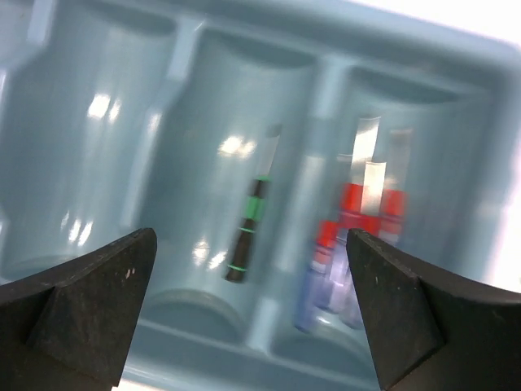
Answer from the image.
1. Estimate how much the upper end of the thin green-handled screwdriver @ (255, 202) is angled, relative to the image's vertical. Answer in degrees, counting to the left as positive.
-15
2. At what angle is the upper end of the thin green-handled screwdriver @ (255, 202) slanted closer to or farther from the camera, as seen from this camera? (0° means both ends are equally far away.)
farther from the camera by 2 deg
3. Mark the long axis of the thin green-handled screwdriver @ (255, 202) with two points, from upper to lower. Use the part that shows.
(276, 123) and (234, 282)
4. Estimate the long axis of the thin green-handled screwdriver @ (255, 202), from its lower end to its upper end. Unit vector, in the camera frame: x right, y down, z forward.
[0.25, -0.97, 0.05]
